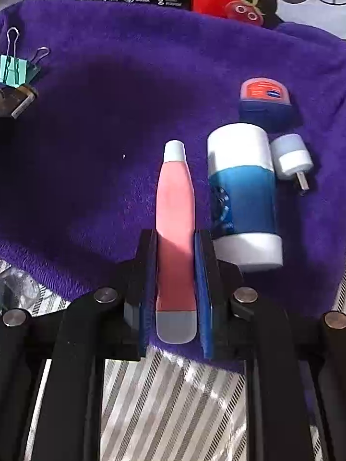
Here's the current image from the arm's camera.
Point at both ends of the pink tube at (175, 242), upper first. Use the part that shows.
(174, 140) and (176, 343)
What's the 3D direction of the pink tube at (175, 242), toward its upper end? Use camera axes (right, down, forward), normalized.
(0.00, -0.97, 0.23)
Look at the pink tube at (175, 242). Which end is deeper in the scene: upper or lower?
the upper end
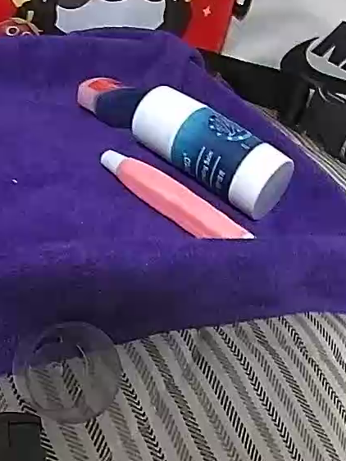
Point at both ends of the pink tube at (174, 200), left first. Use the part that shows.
(100, 157) and (245, 249)
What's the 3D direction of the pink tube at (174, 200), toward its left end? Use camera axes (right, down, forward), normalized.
(-0.77, -0.52, 0.36)
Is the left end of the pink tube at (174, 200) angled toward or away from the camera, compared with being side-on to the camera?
away from the camera
